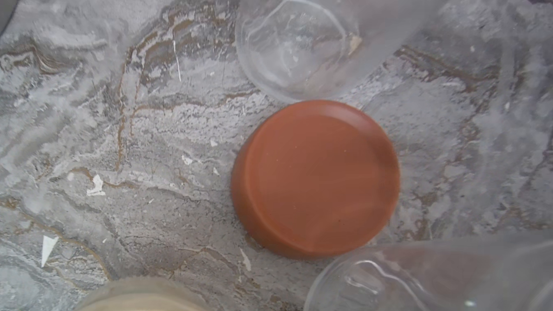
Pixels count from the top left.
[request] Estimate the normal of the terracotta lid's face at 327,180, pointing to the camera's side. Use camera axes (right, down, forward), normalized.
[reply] x=0.31, y=-0.31, z=-0.90
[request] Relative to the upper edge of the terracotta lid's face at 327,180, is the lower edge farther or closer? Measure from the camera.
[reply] closer
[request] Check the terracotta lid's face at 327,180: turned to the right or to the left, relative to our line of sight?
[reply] to the right
